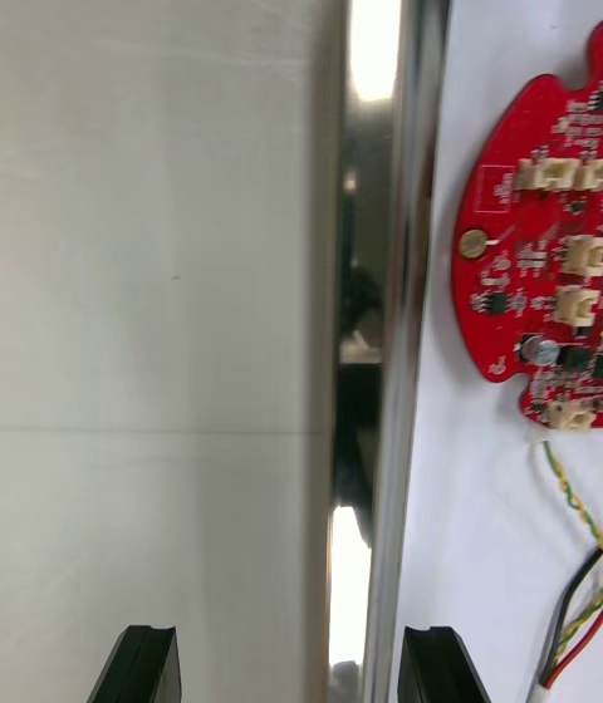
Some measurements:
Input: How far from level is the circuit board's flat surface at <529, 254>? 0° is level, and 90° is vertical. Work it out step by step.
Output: Normal (right, down, forward): [-0.05, 0.15, -0.99]
Up: [-0.01, 0.25, -0.97]
Result: 6 degrees.
